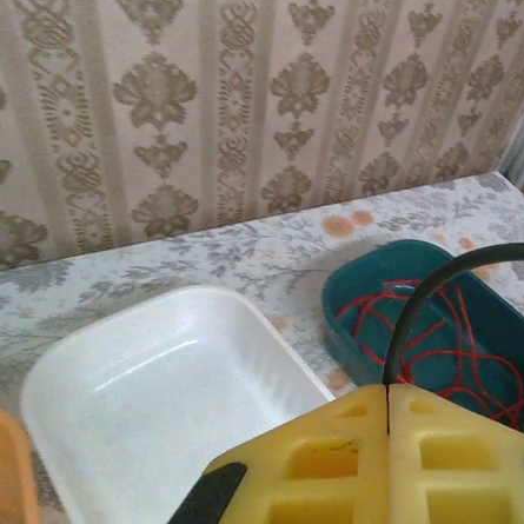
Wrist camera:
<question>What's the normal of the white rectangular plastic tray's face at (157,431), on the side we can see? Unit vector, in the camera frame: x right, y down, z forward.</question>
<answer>[0.09, -0.67, -0.74]</answer>
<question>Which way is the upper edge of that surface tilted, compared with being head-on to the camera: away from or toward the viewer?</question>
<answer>away</answer>
